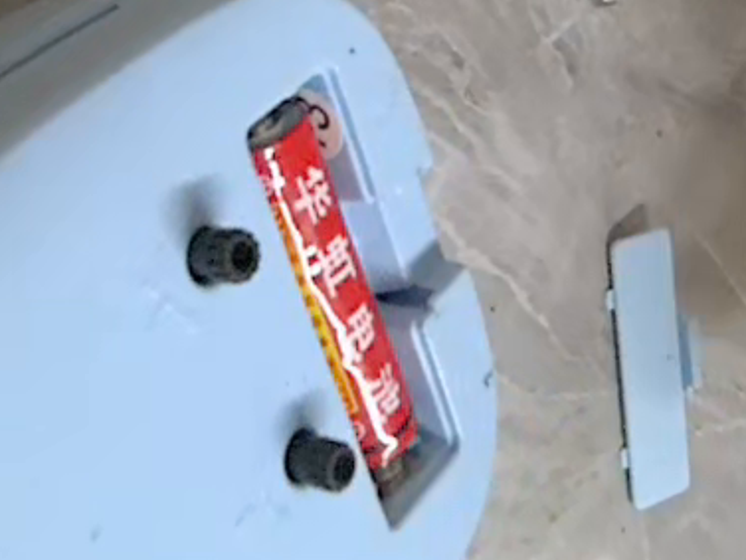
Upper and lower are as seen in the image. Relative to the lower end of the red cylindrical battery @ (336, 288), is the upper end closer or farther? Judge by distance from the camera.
Closer
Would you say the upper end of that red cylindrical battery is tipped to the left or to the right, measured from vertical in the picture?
Left
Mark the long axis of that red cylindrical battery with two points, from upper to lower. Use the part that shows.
(271, 106) and (402, 475)
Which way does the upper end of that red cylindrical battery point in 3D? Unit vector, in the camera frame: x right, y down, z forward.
(-0.30, -0.82, -0.48)
